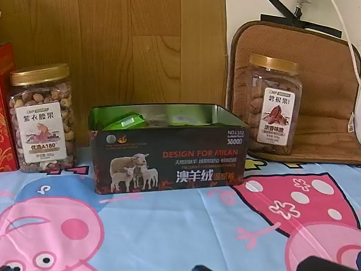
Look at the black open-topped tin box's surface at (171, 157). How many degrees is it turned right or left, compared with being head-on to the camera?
15 deg right.

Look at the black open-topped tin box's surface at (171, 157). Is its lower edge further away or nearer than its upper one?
Further away.

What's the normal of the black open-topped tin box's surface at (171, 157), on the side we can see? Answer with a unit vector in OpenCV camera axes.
(0.27, 0.32, -0.91)

